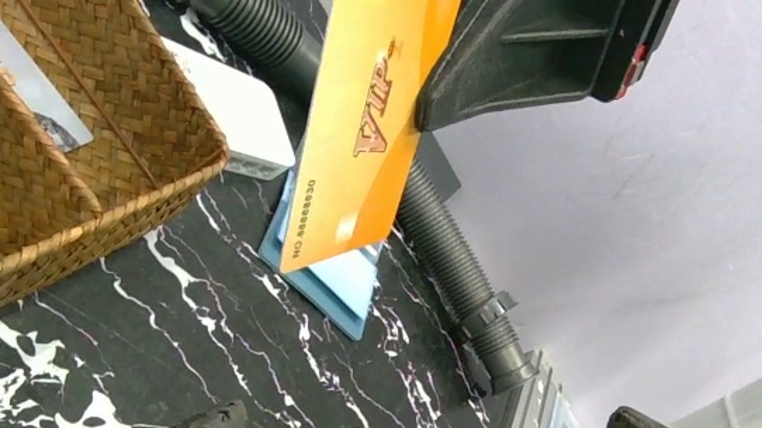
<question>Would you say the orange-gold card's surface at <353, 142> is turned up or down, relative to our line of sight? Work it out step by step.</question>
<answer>Normal (right, down, forward): (0.76, 0.42, -0.50)
Result: down</answer>
